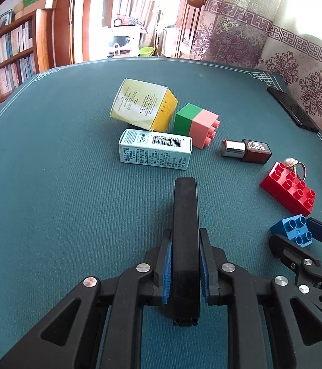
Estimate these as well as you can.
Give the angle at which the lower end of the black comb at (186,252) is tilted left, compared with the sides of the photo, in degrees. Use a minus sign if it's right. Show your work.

Ends: lower (184,326); upper (186,177)
Result: 1

